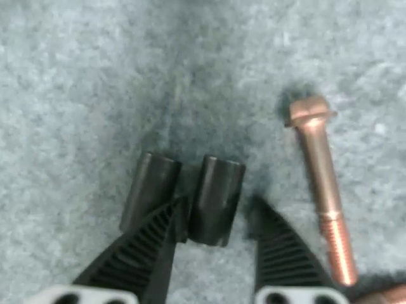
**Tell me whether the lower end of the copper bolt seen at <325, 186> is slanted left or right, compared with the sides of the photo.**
right

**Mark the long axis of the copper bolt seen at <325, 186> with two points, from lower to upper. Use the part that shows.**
<347, 285> and <305, 98>

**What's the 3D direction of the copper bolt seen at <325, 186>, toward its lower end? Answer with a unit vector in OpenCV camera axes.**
x=0.22, y=0.97, z=0.01

